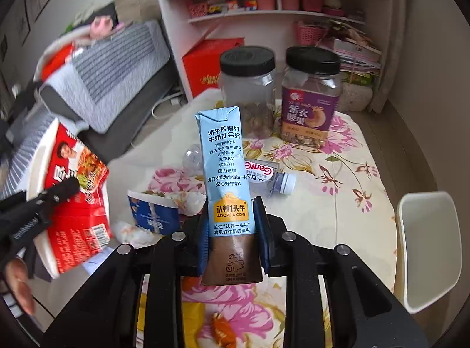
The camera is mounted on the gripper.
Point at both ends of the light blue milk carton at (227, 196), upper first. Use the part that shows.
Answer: (220, 107) and (235, 285)
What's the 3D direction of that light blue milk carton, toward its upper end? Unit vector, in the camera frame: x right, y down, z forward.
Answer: x=-0.09, y=-0.93, z=0.35
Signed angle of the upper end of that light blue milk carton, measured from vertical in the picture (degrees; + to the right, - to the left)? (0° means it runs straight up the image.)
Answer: -5
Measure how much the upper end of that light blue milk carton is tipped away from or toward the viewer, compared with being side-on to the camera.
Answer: 17 degrees away from the viewer
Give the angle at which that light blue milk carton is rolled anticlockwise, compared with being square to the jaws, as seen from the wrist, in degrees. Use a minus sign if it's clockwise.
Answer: 7
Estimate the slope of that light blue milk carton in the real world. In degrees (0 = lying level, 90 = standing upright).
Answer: 15 degrees
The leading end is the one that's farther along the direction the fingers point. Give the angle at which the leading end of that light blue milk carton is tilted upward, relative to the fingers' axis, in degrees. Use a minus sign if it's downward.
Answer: 50
